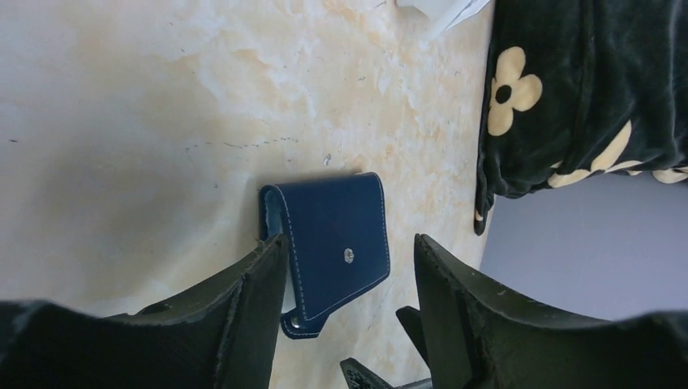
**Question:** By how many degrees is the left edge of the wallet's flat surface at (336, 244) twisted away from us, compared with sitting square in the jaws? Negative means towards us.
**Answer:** -57

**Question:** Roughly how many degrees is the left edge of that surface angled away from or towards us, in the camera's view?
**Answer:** 54 degrees towards us

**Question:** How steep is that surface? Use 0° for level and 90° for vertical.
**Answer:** 15 degrees

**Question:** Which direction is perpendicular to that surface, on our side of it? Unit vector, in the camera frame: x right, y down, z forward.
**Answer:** (0.83, -0.11, -0.55)

